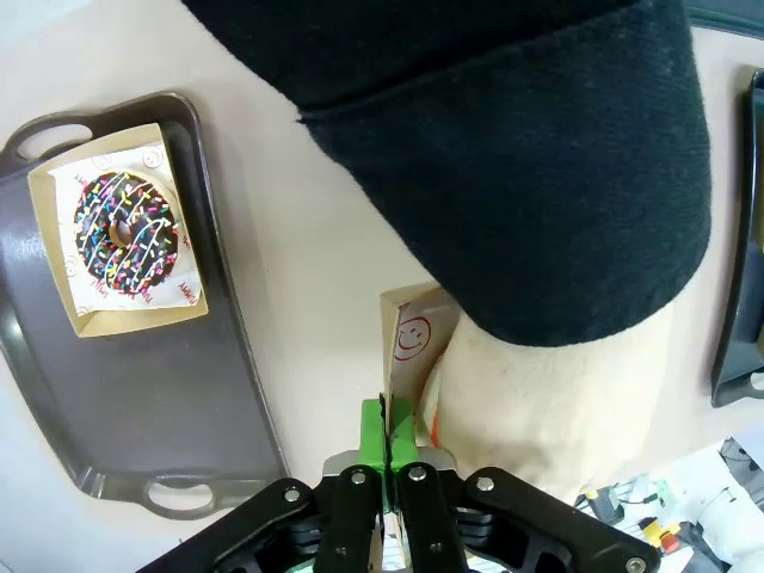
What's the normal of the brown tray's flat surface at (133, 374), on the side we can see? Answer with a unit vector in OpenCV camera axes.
[0.05, 0.37, -0.93]
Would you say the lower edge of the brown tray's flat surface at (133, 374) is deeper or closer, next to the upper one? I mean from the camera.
deeper
